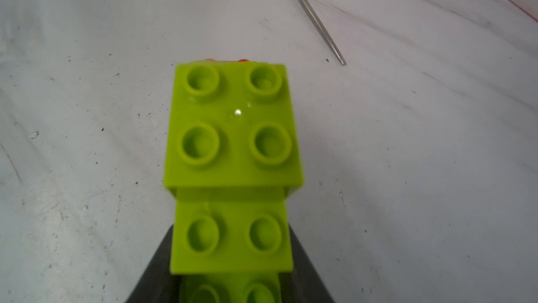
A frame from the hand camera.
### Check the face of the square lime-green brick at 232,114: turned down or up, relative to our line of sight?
up

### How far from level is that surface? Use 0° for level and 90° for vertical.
10°

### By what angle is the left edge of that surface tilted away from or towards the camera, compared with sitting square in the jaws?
0°

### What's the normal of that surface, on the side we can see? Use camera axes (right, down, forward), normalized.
[0.16, -0.15, -0.98]

